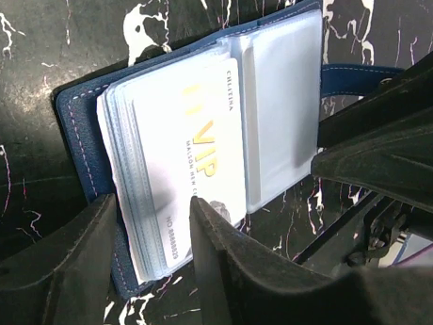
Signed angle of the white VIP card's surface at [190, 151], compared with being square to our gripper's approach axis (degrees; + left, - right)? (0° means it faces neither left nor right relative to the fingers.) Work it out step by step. Normal (right, down, forward): [0.70, 0.30, -0.65]
Fingers: [-0.10, -0.77, 0.63]
Result: -39
